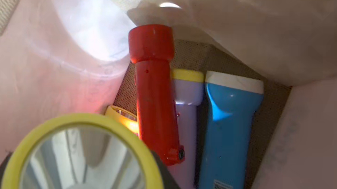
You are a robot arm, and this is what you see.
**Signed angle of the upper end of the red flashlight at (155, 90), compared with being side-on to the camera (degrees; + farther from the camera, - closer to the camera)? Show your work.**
Ends: upper (149, 24); lower (162, 165)
Axis, lower to upper (right, down, forward): x=-0.07, y=-1.00, z=0.03
Result: 3

